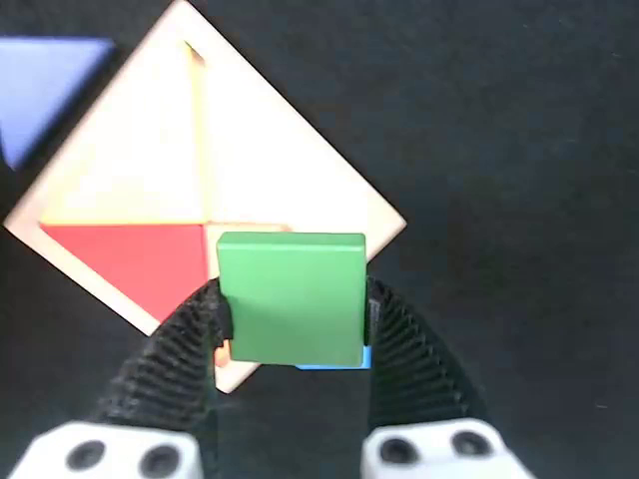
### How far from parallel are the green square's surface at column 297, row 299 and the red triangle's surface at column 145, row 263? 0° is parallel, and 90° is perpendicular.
11°

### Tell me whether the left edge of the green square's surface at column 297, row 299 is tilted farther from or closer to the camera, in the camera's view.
farther from the camera

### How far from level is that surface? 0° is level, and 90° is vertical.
8°

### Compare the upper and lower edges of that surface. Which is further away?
the lower edge

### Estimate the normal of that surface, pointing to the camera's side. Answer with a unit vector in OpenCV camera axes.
(-0.09, 0.36, -0.93)

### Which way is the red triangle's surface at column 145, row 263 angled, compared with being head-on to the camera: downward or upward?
downward

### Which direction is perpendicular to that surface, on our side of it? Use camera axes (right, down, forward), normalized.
(0.09, 0.39, -0.91)

